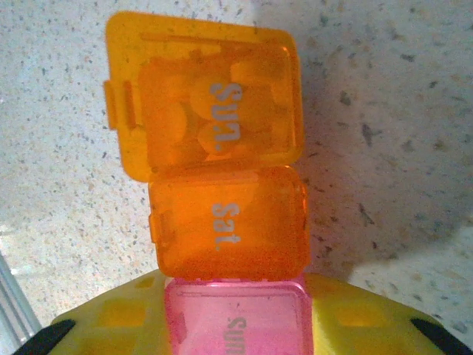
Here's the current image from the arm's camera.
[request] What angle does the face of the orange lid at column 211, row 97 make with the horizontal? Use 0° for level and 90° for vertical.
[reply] 28 degrees
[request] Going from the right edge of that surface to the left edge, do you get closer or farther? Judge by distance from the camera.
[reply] farther
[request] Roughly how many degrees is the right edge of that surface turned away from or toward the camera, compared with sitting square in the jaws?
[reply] 5 degrees toward the camera
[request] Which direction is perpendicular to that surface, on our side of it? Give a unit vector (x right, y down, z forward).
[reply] x=-0.10, y=0.13, z=-0.99
